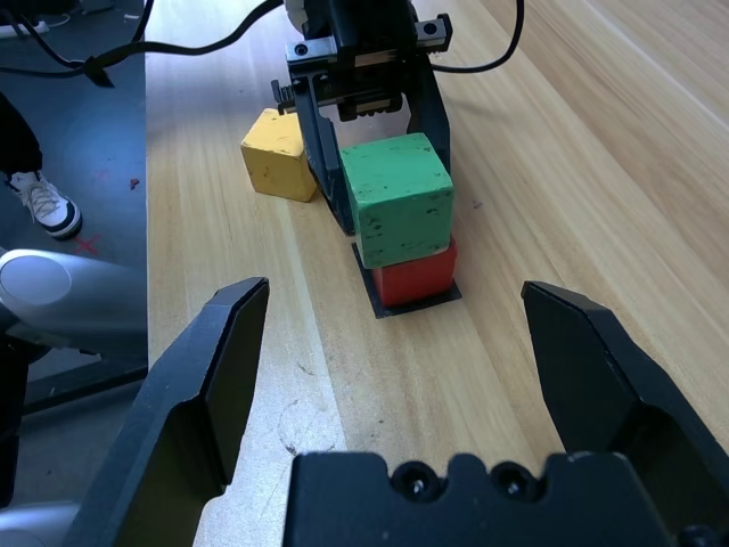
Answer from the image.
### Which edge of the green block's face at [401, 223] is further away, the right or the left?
the right edge

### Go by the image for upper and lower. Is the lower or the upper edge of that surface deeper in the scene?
the lower edge

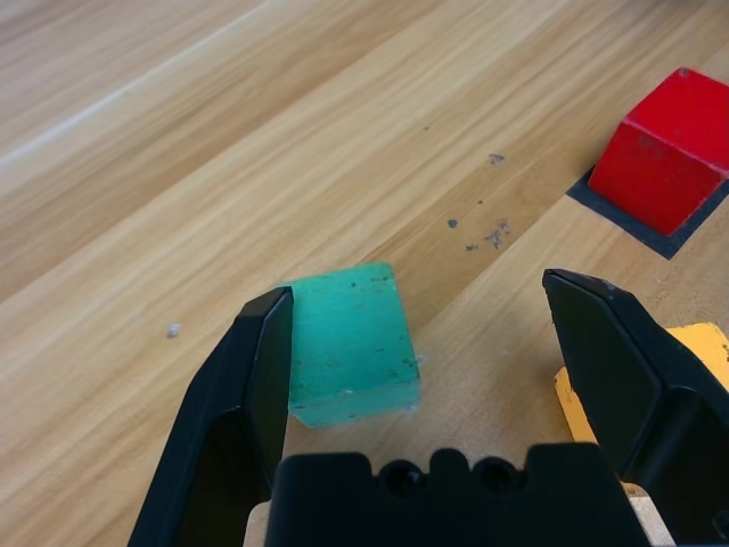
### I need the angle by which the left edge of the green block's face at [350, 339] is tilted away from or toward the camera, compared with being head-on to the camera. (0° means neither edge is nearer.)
8° away from the camera

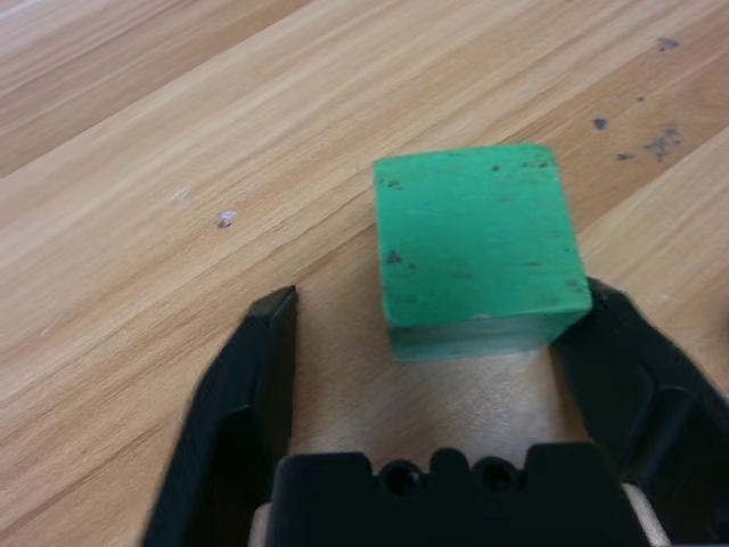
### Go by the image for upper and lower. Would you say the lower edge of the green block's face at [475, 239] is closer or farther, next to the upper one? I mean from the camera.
closer

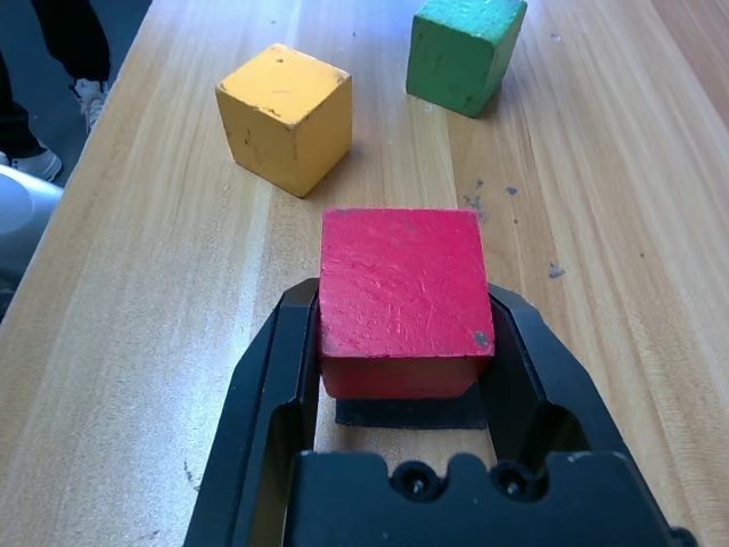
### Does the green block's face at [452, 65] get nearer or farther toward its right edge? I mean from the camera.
nearer

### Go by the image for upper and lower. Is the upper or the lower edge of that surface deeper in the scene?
the lower edge

